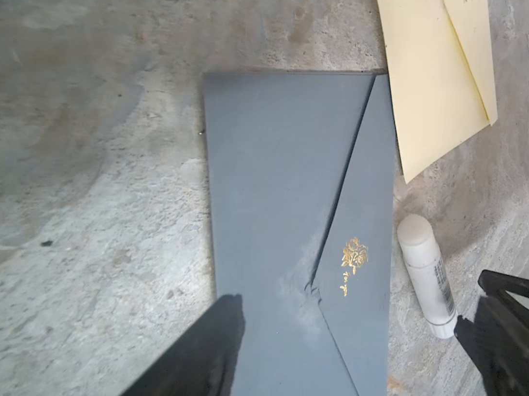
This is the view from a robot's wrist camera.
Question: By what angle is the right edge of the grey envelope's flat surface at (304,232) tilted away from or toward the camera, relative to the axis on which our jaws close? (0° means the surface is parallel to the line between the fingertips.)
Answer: Away from the camera by 35°

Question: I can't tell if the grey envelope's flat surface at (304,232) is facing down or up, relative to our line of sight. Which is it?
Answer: Down

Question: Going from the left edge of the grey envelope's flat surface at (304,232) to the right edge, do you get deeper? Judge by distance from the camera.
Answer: Yes

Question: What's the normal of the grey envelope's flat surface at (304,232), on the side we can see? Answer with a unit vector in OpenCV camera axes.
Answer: x=0.34, y=0.32, z=-0.88

